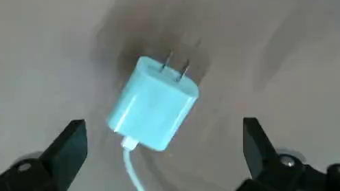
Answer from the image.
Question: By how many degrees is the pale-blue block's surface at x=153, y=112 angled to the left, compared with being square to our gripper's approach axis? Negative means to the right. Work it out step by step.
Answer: Normal (right, down, forward): x=0.00, y=0.48, z=-0.87
Fingers: x=0.04, y=-0.36, z=0.93
Result: -2

